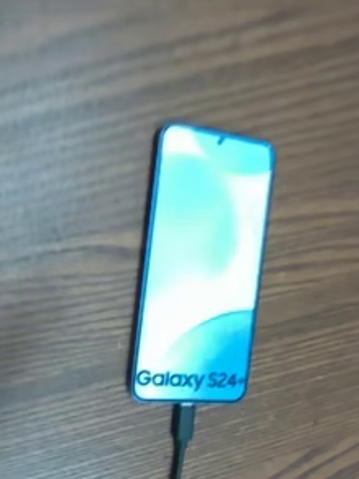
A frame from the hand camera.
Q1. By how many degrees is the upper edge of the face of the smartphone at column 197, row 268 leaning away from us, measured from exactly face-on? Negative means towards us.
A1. -5

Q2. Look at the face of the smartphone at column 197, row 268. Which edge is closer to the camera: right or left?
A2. The left edge.

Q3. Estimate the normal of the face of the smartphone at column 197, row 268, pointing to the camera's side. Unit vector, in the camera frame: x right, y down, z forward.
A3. (0.42, 0.02, -0.91)

